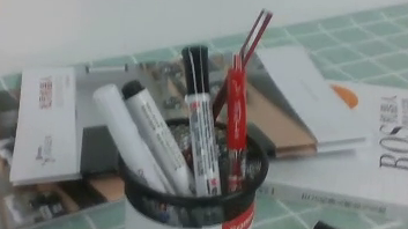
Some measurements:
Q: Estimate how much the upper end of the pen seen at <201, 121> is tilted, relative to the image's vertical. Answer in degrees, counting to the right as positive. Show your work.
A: Ends: upper <194, 46>; lower <208, 195>
Result: -5
